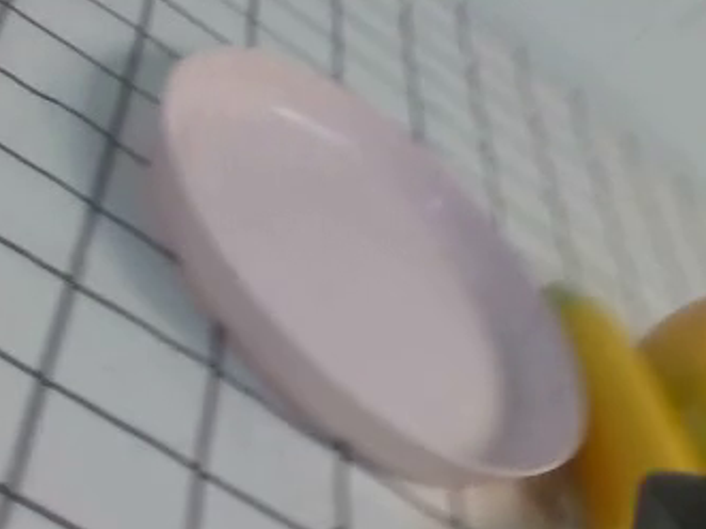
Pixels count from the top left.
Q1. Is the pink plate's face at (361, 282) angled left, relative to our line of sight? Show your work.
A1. Normal (right, down, forward): x=0.64, y=-0.62, z=-0.46
Result: no

